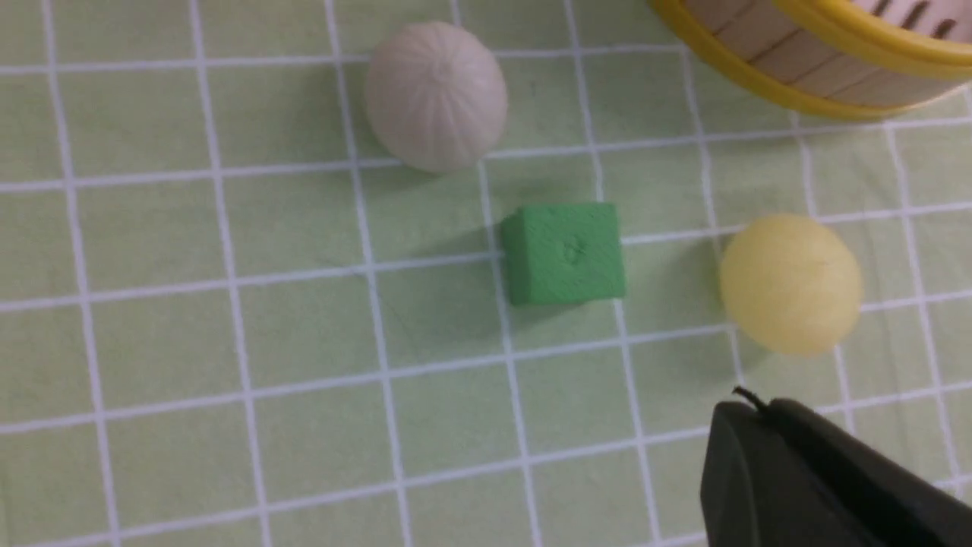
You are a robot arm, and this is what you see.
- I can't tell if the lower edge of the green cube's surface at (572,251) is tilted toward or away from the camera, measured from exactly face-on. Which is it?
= toward
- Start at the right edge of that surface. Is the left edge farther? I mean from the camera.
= no
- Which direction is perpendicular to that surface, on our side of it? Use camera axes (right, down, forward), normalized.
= x=0.19, y=-0.13, z=-0.97
